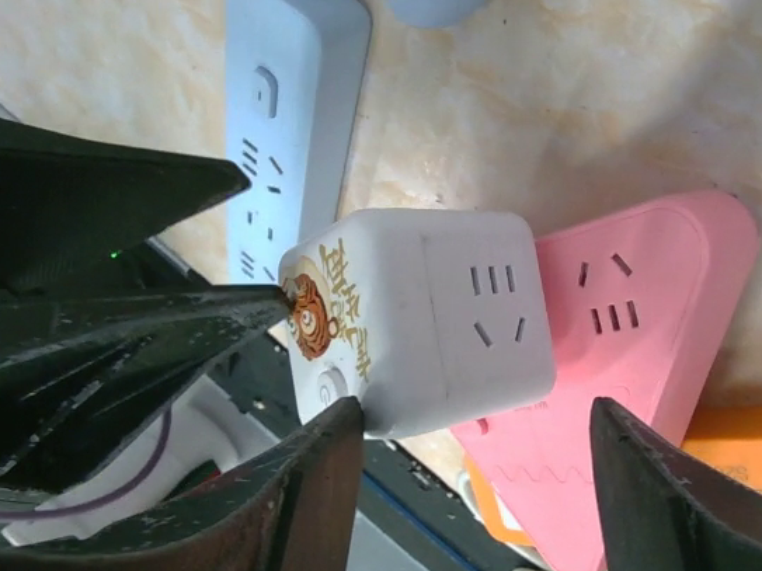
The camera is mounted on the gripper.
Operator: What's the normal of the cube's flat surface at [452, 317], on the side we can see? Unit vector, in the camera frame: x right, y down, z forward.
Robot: (0.45, -0.20, -0.87)
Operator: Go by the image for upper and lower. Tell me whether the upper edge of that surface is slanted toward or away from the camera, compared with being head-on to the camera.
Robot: Away.
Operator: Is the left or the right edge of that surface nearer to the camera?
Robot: Left.
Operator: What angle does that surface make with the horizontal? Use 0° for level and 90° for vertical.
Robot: 85°.
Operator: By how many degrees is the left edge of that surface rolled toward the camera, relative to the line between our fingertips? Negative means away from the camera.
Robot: 37
